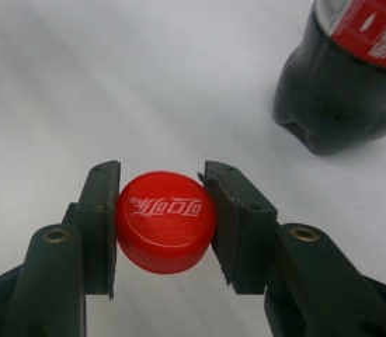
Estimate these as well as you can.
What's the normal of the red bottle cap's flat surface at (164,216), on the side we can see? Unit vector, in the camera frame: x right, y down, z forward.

[0.19, -0.61, -0.77]

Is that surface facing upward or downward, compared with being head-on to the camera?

upward

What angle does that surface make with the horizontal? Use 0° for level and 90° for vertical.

12°

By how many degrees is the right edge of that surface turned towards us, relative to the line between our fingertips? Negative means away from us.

-2

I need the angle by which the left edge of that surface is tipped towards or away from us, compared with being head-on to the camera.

towards us by 8°

